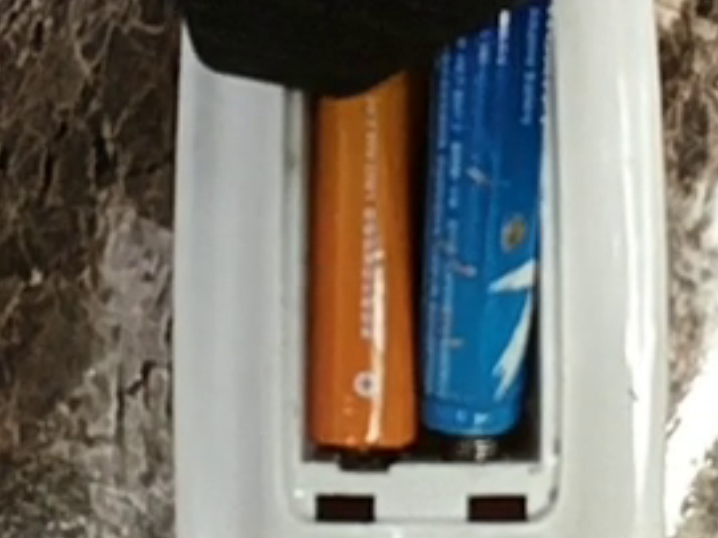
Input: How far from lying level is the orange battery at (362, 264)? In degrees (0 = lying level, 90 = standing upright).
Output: 1 degree.
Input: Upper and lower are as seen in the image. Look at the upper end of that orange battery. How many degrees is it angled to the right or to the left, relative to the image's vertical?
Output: 1 degree right.
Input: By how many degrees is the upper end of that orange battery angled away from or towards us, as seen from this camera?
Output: 5 degrees away.
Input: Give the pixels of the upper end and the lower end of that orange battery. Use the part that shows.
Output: (365, 76) and (360, 452)
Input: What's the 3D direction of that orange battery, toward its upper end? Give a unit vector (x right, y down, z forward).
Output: [0.02, -1.00, 0.08]
